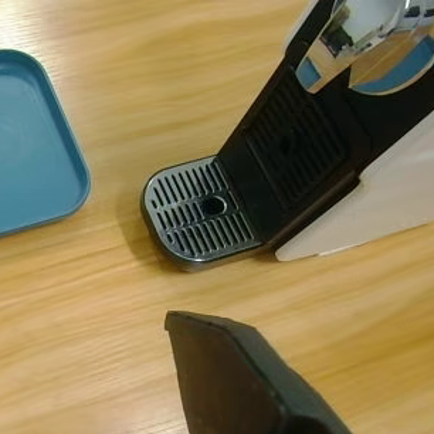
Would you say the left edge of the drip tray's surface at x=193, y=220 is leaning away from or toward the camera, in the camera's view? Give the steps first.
Normal (right, down, forward): [0.44, -0.51, -0.74]
Result: toward

